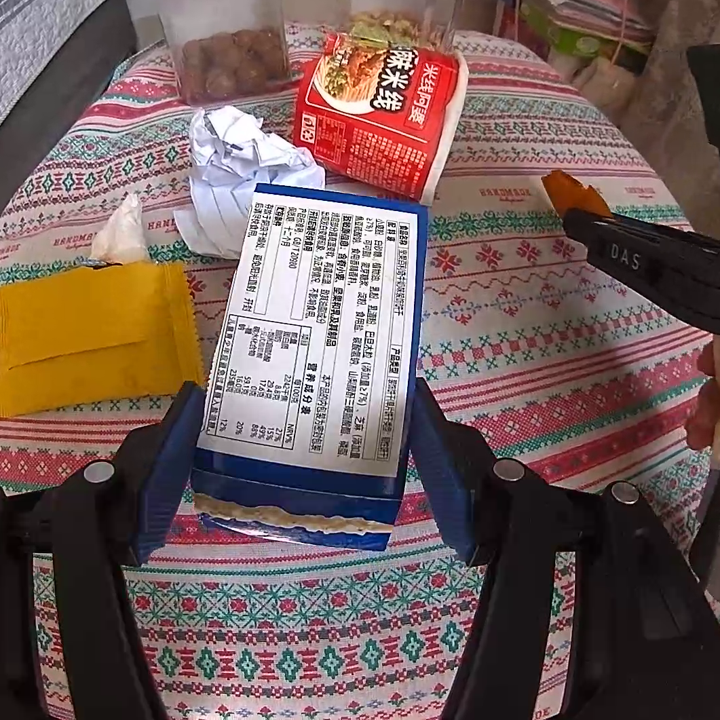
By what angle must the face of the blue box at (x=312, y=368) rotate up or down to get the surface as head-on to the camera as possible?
turn it 12° down
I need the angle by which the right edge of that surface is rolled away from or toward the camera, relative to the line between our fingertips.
4° toward
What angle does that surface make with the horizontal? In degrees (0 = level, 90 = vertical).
8°
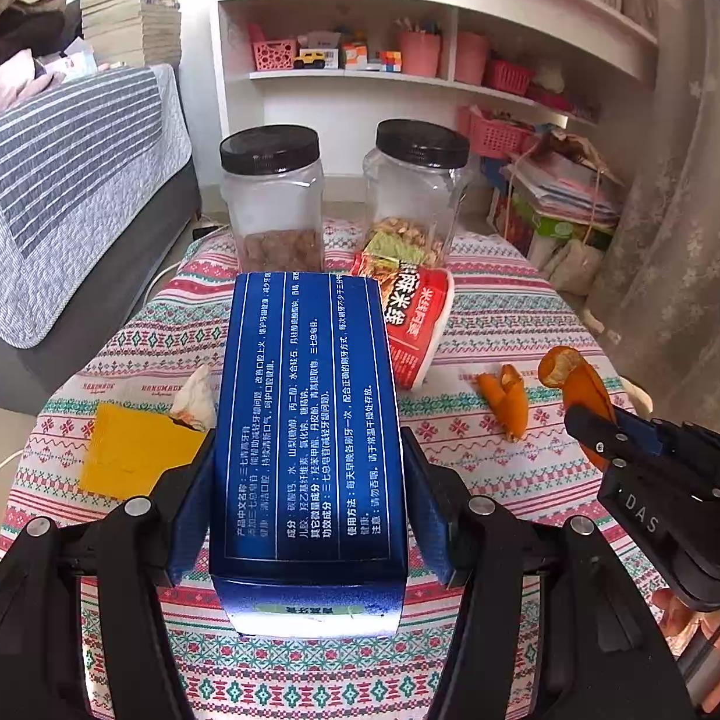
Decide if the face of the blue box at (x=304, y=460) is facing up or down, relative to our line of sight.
up
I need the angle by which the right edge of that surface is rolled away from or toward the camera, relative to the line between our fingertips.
4° toward
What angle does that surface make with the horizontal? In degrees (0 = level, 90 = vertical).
7°
